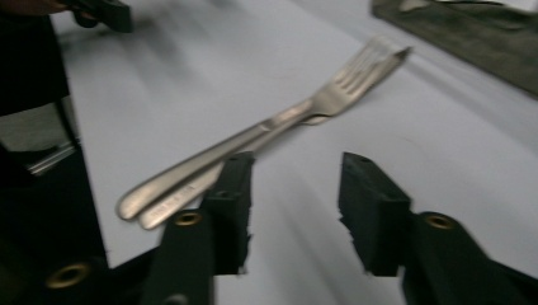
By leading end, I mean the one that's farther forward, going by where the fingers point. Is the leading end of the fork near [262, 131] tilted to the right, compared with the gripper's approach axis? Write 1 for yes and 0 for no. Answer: 1
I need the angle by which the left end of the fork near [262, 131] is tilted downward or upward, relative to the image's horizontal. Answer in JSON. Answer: {"direction": "down", "degrees": 28}
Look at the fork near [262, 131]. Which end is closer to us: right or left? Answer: Left.
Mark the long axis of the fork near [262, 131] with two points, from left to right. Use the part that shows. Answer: [115, 209] and [411, 53]
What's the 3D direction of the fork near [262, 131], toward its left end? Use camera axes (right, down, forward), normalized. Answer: (-0.87, 0.47, -0.13)
